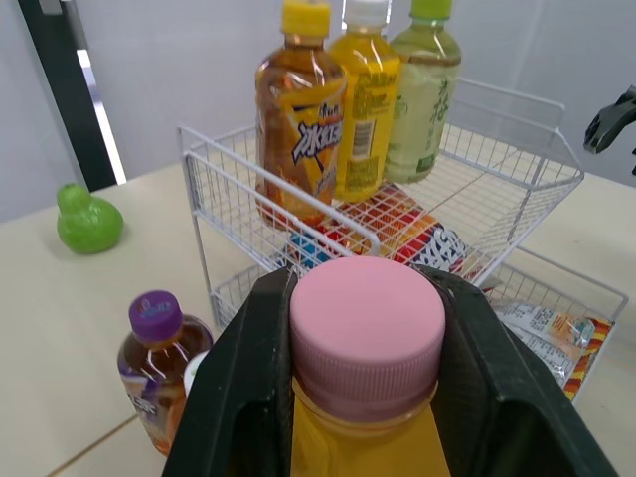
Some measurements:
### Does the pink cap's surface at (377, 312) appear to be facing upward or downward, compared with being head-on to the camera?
Up

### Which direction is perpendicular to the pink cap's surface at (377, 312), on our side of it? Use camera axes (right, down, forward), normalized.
[-0.02, -0.82, -0.57]

